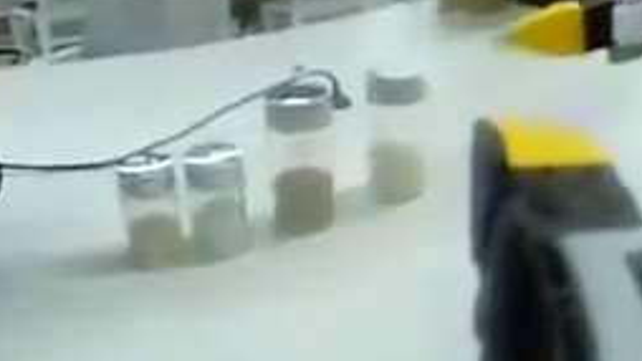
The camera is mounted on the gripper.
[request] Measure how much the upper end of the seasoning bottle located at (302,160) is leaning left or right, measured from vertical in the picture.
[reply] 4 degrees left
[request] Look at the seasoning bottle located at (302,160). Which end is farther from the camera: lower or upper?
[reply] the lower end
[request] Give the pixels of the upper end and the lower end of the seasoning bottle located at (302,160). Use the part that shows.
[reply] (296,84) and (307,235)
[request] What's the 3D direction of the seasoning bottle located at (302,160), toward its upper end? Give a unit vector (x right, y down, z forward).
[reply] x=-0.07, y=-0.87, z=-0.49
